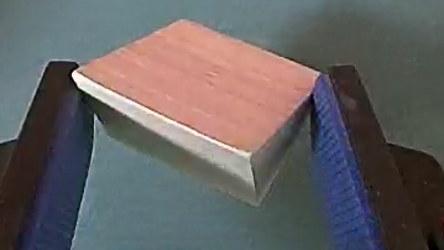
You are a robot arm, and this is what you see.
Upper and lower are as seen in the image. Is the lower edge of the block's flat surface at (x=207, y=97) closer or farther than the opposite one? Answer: closer
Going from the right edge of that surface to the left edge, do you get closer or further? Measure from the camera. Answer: closer
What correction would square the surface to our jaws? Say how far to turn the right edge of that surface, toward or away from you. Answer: turn it 7 degrees toward me
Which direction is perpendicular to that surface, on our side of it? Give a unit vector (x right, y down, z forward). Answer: (0.15, -0.78, -0.61)
